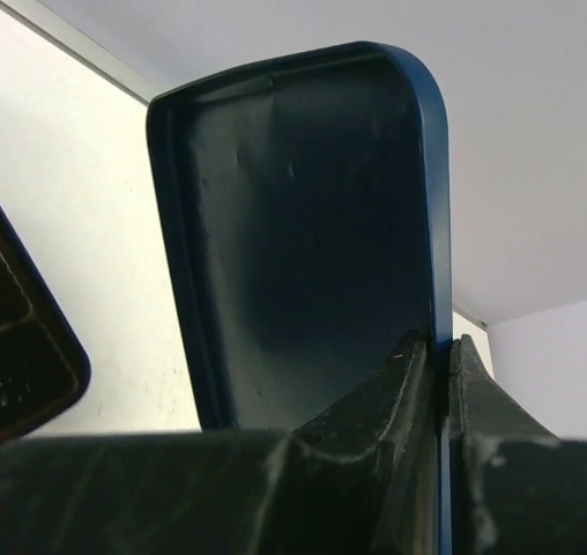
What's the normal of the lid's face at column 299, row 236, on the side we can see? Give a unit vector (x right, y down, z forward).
x=-0.67, y=0.16, z=-0.73
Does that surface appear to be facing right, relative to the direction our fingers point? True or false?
False.
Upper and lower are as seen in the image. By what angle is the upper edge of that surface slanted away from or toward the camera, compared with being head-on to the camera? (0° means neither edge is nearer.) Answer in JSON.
{"direction": "toward", "degrees": 7}
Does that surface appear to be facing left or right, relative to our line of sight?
Left.
